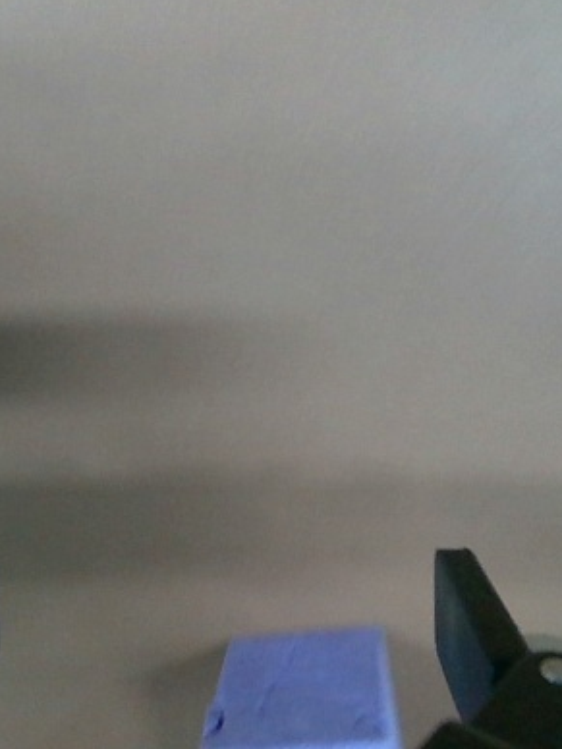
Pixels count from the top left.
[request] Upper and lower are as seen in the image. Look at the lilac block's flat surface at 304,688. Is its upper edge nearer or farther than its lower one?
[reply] Farther.
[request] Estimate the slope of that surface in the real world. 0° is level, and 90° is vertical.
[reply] 88°.
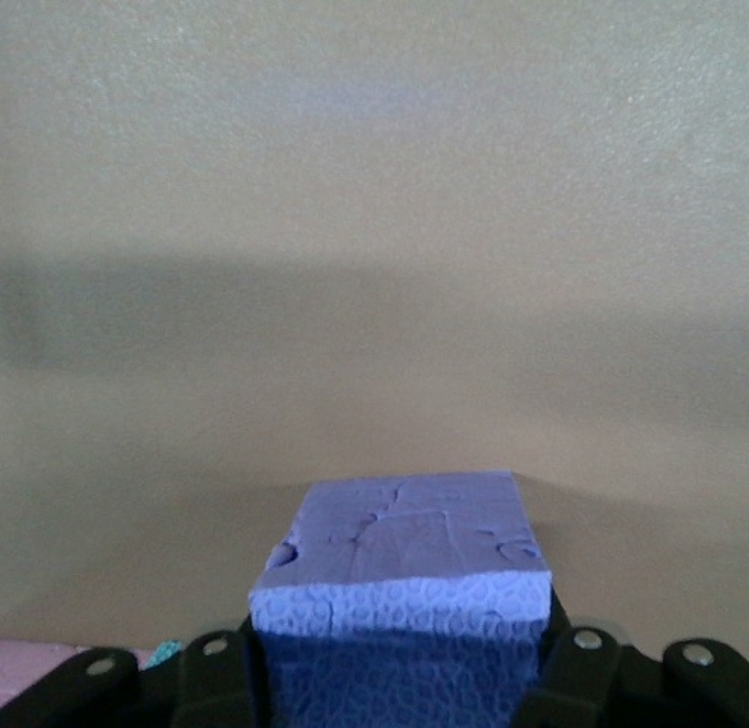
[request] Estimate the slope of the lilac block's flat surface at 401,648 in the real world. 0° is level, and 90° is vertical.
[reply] 8°.
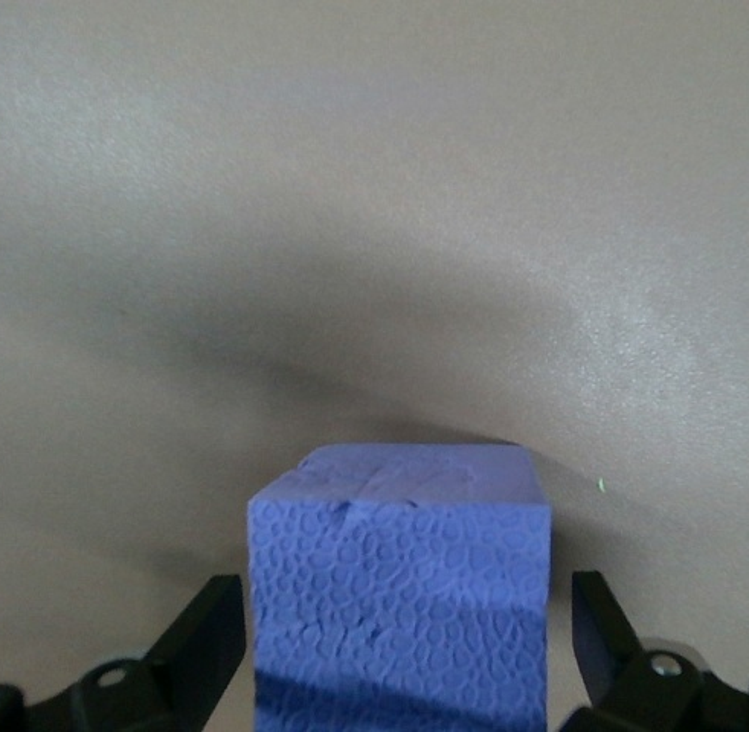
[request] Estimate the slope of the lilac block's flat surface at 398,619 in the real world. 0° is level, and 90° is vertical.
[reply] 1°.
